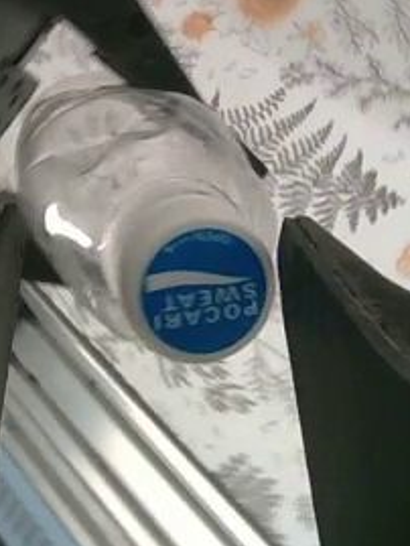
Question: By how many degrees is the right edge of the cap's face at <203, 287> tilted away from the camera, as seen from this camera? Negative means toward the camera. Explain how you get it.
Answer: Normal (right, down, forward): (0.20, 0.27, -0.94)
Result: 12

